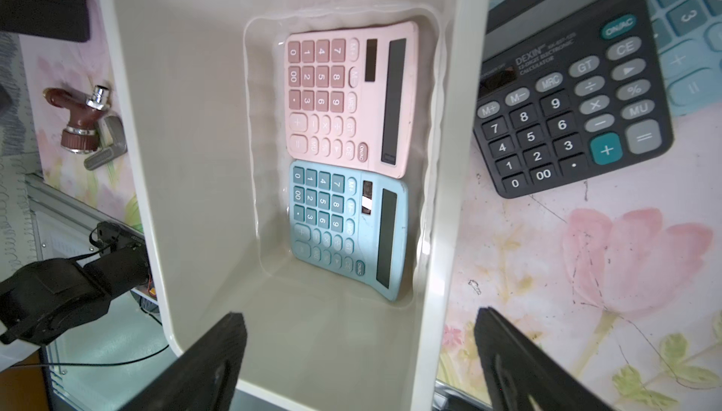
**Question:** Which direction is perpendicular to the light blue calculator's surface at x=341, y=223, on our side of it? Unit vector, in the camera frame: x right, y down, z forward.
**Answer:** [-0.40, 0.31, -0.86]

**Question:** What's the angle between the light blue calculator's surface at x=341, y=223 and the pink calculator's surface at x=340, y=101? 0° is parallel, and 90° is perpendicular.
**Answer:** 0 degrees

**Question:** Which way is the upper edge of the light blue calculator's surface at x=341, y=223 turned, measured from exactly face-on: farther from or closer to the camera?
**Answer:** closer

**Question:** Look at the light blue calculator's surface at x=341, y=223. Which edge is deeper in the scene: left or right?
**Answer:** left

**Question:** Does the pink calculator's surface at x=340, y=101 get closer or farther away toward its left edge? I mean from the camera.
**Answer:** farther away

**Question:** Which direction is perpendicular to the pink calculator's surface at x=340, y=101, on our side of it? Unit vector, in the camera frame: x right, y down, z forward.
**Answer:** [-0.39, 0.31, -0.87]

